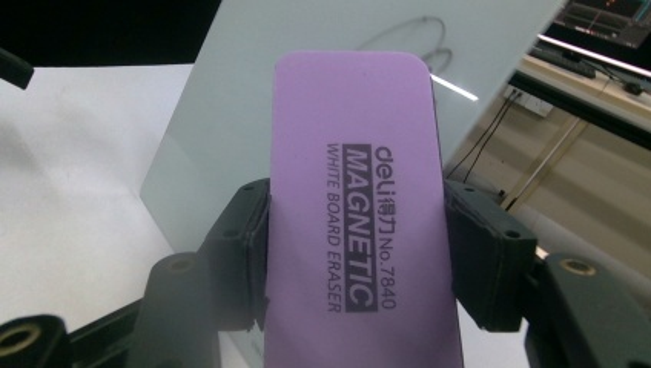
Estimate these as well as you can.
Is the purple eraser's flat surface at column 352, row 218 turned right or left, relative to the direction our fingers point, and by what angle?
2 degrees left
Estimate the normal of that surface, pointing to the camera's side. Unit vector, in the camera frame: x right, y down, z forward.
(-0.02, -0.20, -0.98)
